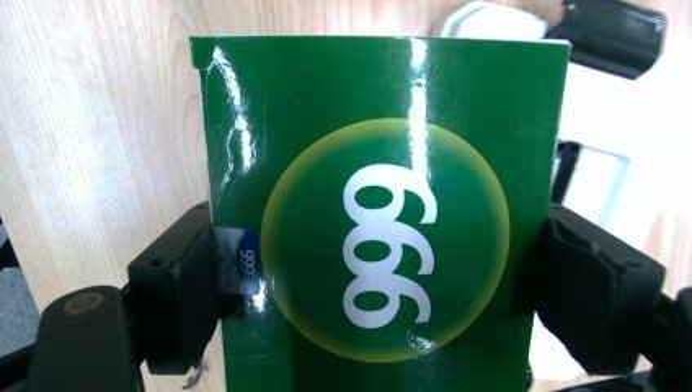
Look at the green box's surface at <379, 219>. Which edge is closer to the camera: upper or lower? upper
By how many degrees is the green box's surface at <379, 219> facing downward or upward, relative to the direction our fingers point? up by 5 deg
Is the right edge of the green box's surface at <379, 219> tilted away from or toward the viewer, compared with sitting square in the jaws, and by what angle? away by 1 deg
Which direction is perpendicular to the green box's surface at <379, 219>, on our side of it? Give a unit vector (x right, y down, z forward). [0.03, 0.23, -0.97]
